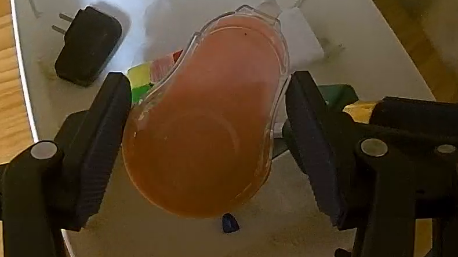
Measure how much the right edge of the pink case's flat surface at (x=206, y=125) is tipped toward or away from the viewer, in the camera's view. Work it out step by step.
Normal (right, down, forward): (0.11, 0.00, -0.99)
Result: Away from the viewer by 3 degrees.
